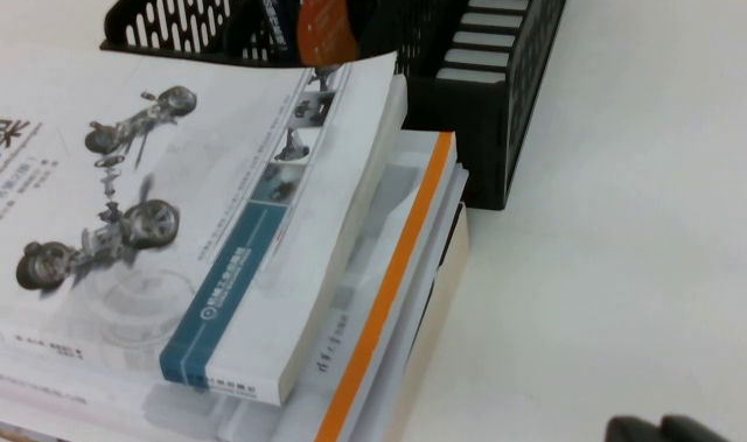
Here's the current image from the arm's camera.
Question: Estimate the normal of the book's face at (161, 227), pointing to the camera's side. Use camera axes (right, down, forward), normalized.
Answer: x=-0.11, y=-0.67, z=-0.74

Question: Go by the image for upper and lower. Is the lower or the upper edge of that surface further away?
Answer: upper

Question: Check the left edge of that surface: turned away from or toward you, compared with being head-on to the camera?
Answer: away

